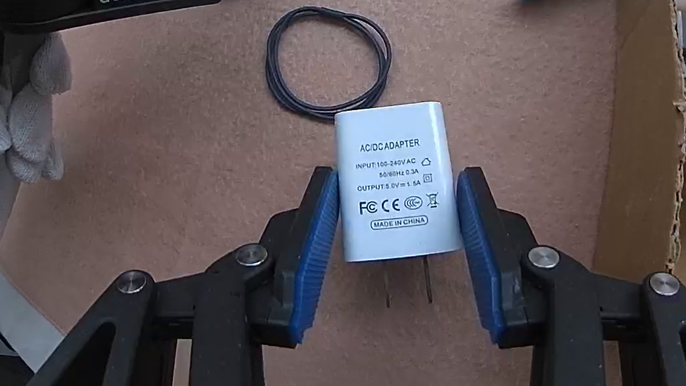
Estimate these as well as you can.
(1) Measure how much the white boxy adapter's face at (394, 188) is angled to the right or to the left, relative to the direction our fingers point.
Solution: left by 6°
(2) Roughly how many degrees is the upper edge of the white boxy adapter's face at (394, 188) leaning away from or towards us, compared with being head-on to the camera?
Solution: away by 5°
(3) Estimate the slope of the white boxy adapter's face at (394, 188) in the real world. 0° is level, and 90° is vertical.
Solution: 4°
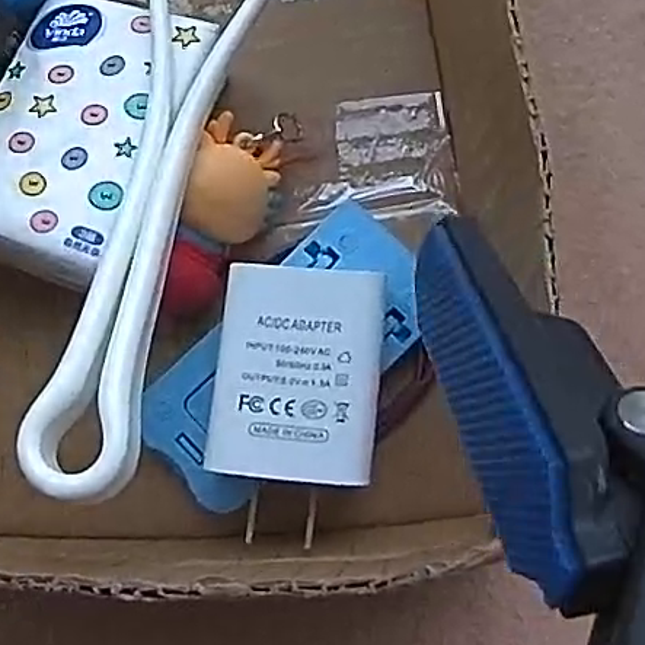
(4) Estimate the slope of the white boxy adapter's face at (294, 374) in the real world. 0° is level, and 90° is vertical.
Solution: 6°
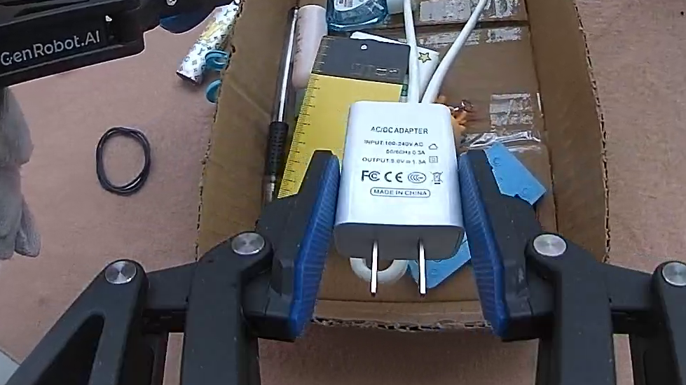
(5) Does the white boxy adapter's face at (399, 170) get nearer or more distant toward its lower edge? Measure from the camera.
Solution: nearer
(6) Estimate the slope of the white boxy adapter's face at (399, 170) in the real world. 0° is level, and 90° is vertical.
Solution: 12°
